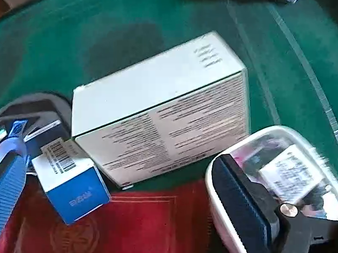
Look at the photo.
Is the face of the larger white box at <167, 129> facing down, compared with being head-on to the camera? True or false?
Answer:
true
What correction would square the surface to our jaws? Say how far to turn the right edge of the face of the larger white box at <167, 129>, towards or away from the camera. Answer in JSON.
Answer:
{"turn": "towards", "degrees": 7}
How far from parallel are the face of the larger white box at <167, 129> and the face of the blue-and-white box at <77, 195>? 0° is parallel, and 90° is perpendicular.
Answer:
25 degrees
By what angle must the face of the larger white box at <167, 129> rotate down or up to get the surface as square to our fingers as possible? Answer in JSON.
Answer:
{"turn": "up", "degrees": 21}
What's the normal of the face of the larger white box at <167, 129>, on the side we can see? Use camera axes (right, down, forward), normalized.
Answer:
x=0.27, y=0.70, z=-0.66
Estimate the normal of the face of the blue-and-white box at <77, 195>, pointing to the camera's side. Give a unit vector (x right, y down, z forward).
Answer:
x=0.58, y=0.40, z=-0.71
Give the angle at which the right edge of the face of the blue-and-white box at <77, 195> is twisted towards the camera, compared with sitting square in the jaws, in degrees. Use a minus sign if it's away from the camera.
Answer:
-25
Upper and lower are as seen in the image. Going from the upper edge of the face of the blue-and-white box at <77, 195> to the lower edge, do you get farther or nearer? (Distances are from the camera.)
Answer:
farther
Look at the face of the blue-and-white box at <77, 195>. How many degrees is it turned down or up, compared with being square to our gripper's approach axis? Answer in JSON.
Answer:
{"direction": "down", "degrees": 2}
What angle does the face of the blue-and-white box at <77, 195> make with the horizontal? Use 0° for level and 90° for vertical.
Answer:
76 degrees
